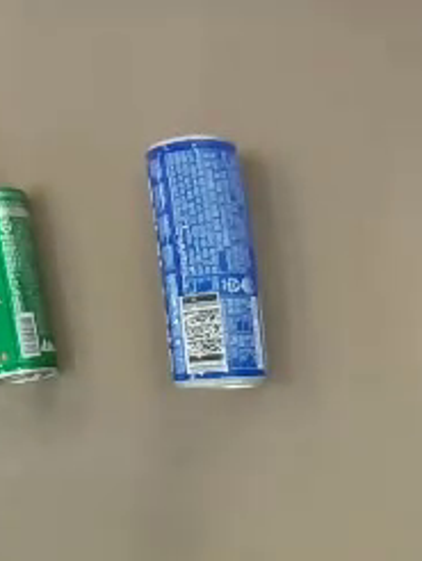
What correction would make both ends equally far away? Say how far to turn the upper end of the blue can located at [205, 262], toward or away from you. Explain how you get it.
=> Ends: upper [188, 137]; lower [216, 388]
Axis, lower to upper (right, down, forward): x=-0.09, y=-0.99, z=0.14
Result: turn it 9 degrees toward me
